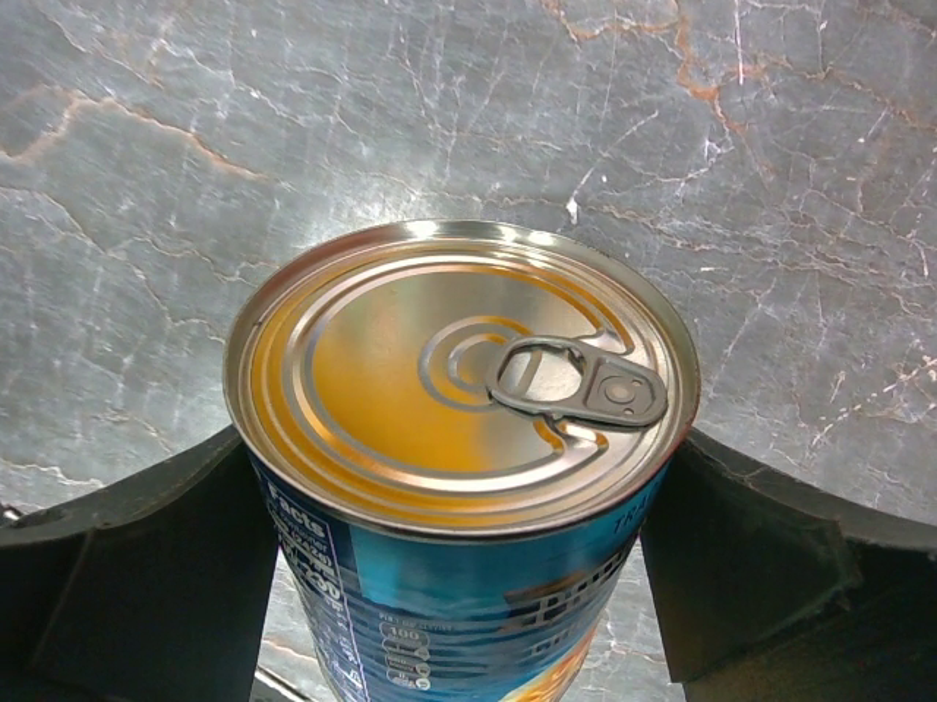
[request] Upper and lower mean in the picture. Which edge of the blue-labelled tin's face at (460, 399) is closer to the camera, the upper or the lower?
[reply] the lower edge
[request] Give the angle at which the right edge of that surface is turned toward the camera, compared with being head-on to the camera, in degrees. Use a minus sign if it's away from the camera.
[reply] 1
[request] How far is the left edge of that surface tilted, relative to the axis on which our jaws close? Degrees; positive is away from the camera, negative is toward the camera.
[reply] 1
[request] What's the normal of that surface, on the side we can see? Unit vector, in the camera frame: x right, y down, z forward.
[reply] (-0.01, -0.68, -0.73)
